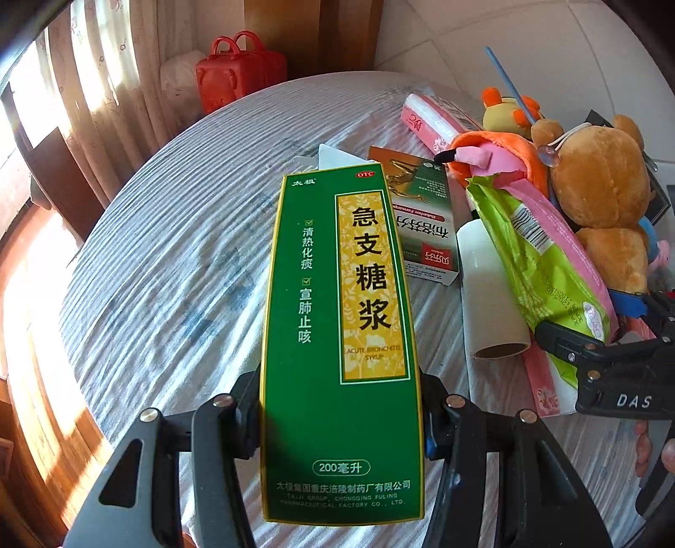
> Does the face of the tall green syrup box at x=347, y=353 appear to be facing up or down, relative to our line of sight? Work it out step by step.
Normal (right, down, forward): [-0.17, -0.50, -0.85]
Result: Up
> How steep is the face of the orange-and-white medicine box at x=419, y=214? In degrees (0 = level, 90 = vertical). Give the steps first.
Normal (right, down, forward): [0.06, -0.50, -0.86]
Up: [0.08, -0.51, -0.86]
Result: 1 deg
